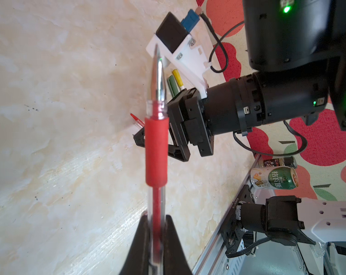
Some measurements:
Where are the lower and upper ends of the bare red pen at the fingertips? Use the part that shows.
(x=154, y=273) and (x=159, y=44)
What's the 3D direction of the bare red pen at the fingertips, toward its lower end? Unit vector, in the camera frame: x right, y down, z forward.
[-0.05, 0.96, 0.26]
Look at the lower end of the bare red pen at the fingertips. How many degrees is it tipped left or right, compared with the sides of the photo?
left by 1 degree
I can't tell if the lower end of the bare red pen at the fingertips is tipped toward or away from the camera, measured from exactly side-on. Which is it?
away from the camera
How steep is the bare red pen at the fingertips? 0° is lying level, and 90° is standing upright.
25 degrees
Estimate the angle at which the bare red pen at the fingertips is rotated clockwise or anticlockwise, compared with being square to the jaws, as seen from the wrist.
clockwise by 1 degree
